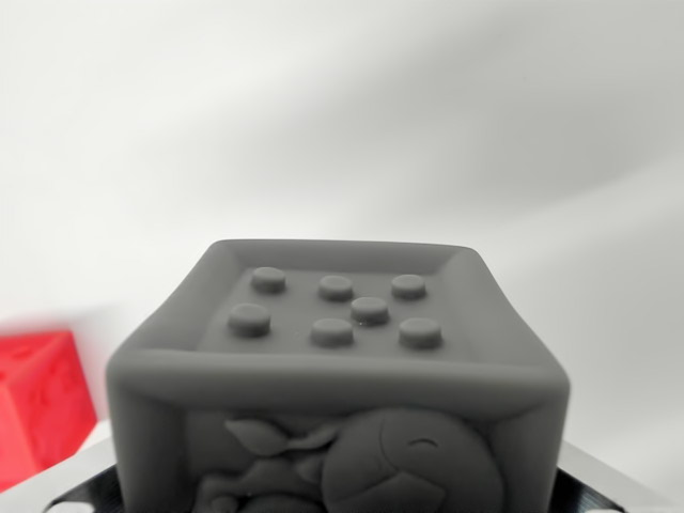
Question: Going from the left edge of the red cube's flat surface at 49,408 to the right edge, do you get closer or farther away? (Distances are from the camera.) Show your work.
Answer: Normal (right, down, forward): x=0.99, y=-0.12, z=-0.07
Result: farther away

